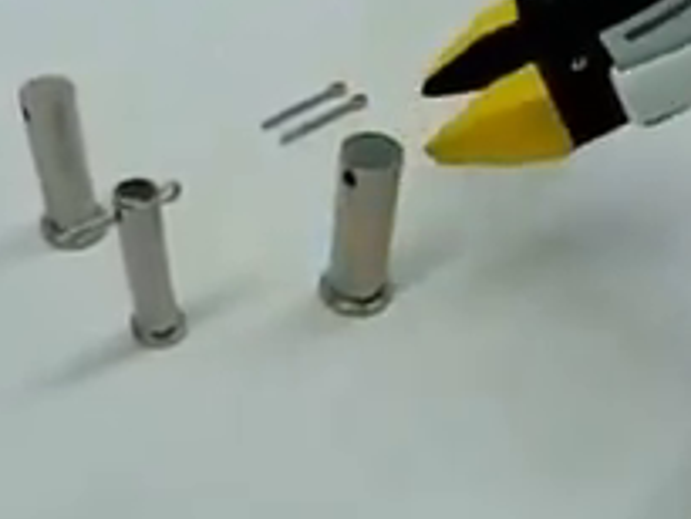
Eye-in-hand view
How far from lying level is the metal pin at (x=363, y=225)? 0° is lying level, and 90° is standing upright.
89°.
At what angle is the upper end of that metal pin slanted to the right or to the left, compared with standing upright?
1° left.
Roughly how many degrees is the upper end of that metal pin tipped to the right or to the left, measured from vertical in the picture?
6° right.
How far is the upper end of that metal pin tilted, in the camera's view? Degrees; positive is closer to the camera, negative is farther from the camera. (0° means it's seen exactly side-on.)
45
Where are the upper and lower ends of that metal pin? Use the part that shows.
(x=372, y=134) and (x=352, y=315)
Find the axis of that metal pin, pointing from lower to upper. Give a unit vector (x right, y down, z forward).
x=0.06, y=-0.68, z=-0.73
